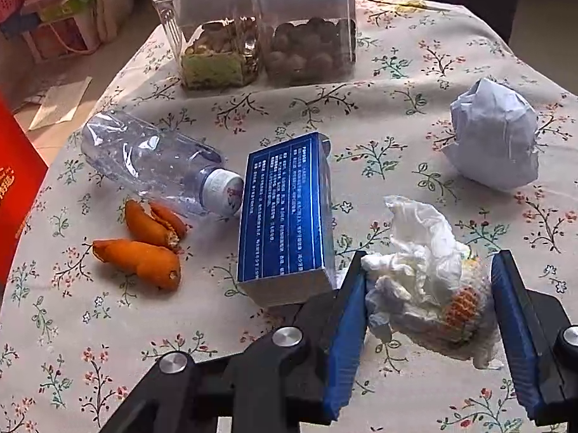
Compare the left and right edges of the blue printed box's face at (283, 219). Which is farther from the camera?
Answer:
The left edge
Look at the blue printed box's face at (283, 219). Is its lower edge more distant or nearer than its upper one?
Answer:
Nearer
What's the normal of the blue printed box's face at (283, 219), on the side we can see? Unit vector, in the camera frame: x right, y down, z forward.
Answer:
[-0.45, -0.57, -0.69]
